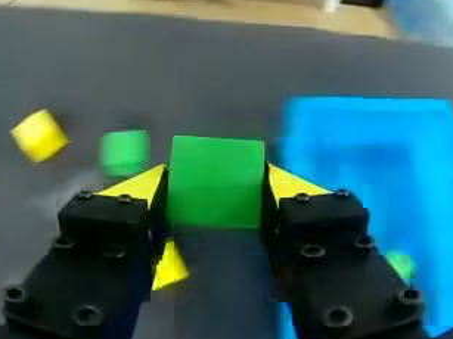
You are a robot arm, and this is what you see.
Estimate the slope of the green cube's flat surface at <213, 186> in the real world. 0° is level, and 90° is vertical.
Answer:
9°.
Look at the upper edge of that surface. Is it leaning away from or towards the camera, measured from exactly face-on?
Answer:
Away from the camera.
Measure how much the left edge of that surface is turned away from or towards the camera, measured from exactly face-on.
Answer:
3° away from the camera.
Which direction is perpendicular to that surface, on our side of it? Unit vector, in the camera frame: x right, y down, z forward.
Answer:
(-0.01, -0.26, -0.97)
